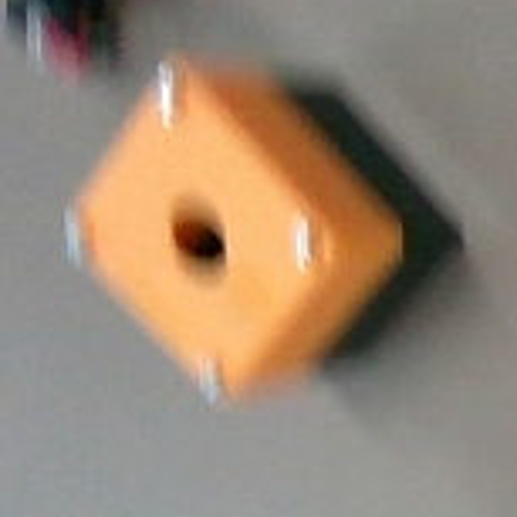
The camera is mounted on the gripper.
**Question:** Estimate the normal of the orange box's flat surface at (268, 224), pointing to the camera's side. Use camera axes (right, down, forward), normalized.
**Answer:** x=-0.68, y=0.14, z=-0.72

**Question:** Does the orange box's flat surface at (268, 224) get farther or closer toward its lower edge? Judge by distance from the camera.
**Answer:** farther

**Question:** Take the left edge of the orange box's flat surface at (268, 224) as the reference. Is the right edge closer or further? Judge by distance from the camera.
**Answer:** closer

